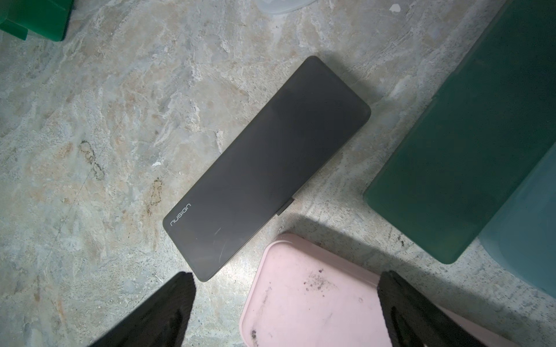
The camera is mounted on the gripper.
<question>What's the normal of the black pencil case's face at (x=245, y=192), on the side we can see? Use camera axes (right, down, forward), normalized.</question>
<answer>[-0.20, -0.05, -0.98]</answer>
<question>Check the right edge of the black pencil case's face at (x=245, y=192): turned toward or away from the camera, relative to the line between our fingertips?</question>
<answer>toward the camera</answer>
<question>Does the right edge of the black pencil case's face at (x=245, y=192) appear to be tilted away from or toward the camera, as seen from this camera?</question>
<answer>toward the camera</answer>
